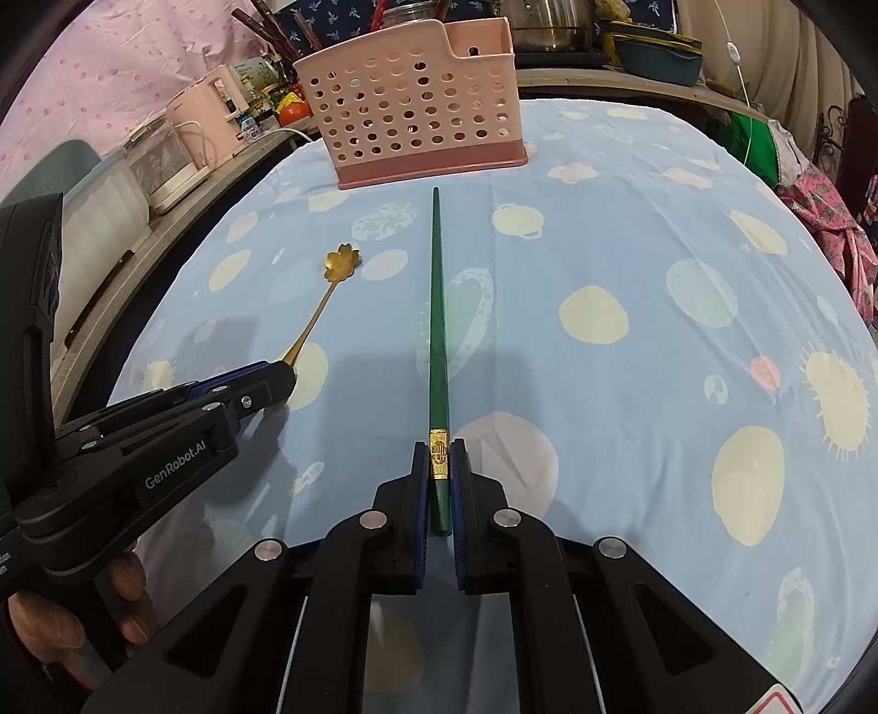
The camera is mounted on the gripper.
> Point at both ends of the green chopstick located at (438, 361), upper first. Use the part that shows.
(435, 187) and (440, 535)
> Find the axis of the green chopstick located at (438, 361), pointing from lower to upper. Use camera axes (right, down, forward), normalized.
x=-0.01, y=-0.79, z=0.61
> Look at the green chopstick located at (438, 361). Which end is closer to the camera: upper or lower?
The lower end
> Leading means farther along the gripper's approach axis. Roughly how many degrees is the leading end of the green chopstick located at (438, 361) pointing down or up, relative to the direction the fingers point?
40 degrees up
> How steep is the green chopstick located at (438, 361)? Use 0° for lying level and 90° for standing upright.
1 degree
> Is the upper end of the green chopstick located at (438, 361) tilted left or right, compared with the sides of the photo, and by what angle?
1 degree left
